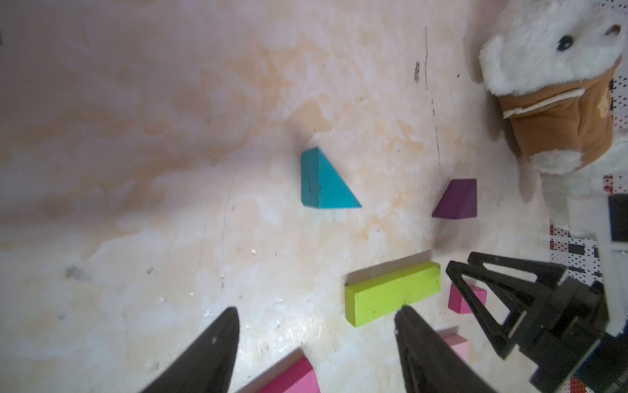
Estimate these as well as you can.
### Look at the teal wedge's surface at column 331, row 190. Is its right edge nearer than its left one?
No.

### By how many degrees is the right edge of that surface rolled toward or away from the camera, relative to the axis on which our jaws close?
29 degrees away.

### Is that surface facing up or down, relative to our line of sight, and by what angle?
1 degree down.

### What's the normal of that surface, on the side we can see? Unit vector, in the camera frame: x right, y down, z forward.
[0.47, 0.04, -0.88]

